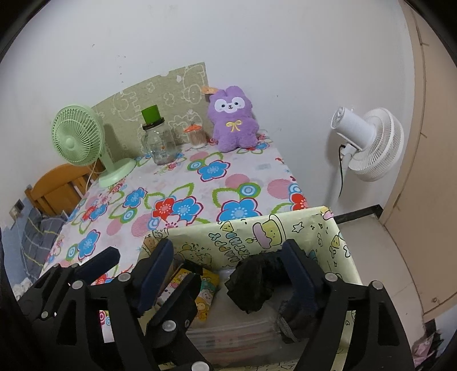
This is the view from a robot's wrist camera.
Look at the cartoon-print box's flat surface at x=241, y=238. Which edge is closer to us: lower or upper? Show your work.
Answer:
Normal (right, down, forward): x=0.01, y=0.49, z=-0.87
Result: the upper edge
